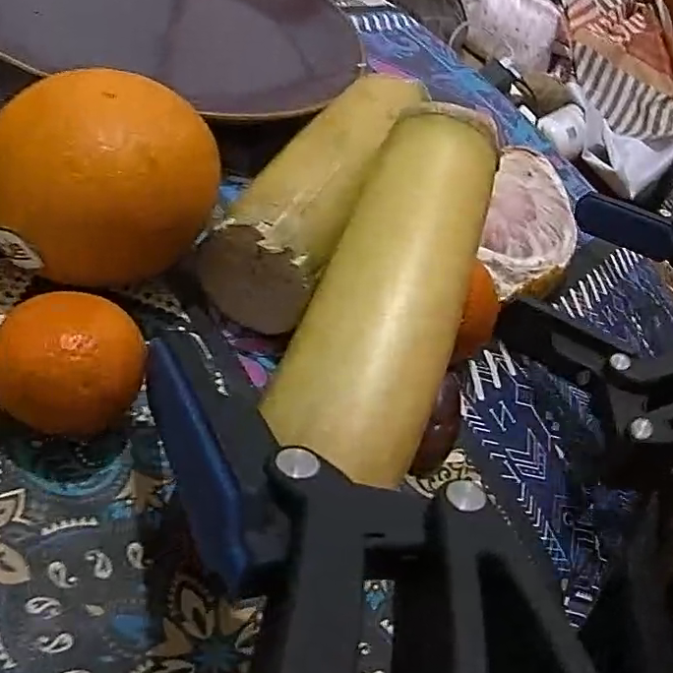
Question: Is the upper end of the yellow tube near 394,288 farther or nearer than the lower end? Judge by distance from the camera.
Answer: farther

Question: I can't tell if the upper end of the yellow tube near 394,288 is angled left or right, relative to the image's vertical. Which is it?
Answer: right

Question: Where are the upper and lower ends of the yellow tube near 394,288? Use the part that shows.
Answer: 442,102 and 322,466

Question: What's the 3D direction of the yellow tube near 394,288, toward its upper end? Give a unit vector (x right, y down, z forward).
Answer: x=0.34, y=-0.82, z=0.45

